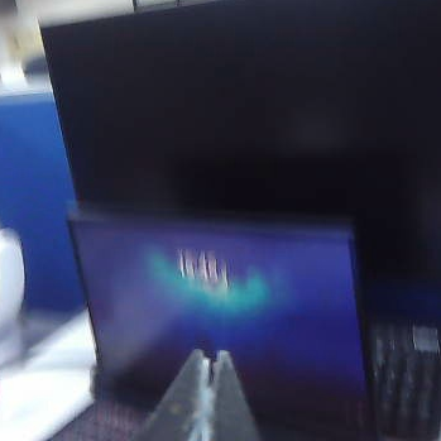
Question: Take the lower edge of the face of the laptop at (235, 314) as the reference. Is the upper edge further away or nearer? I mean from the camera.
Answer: Nearer

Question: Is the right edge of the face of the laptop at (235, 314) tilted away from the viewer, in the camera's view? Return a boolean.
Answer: False

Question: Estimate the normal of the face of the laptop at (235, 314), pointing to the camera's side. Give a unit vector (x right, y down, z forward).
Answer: [-0.52, 0.39, -0.76]

